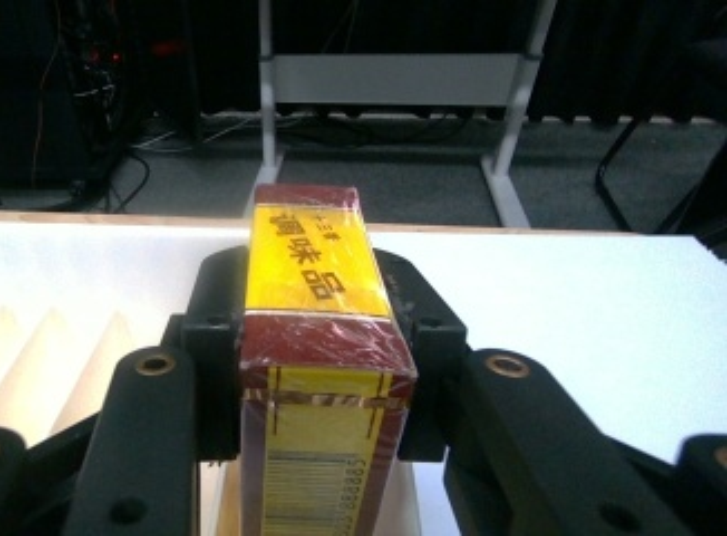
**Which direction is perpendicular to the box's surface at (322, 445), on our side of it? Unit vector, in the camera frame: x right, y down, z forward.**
[0.15, 0.53, -0.83]

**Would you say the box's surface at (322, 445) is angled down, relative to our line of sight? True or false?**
true

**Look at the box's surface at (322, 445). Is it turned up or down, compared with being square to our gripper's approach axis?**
down

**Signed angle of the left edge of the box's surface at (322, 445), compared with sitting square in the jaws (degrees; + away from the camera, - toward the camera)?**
2

